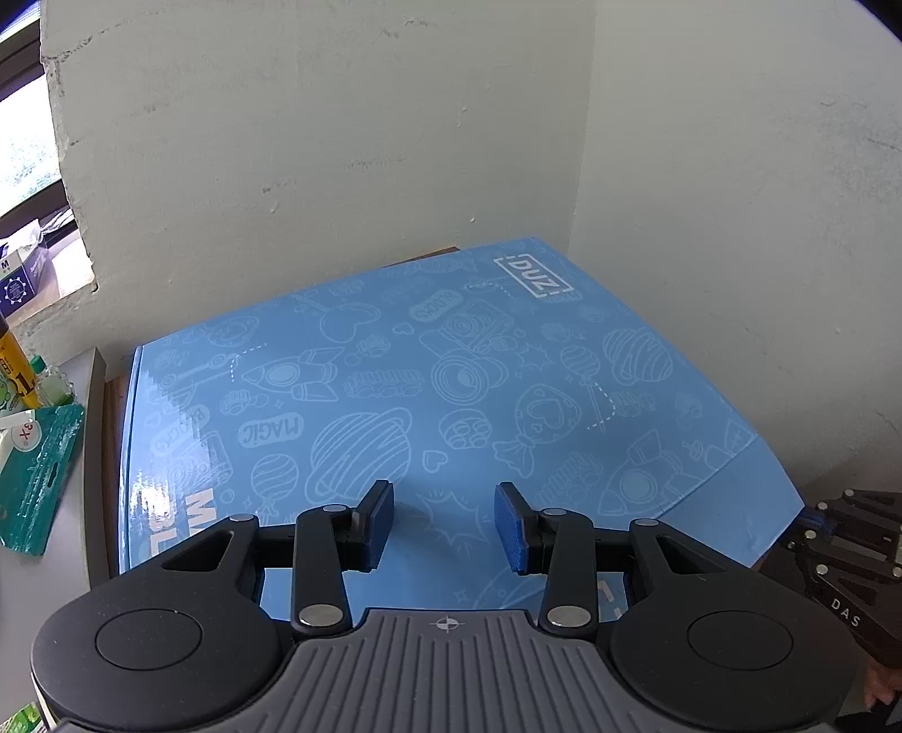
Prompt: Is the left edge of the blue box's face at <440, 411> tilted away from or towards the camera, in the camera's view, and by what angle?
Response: 0°

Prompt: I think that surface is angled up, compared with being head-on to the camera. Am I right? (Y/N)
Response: Y

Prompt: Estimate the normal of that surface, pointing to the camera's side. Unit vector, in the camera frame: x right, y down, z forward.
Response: (0.01, -0.75, -0.67)

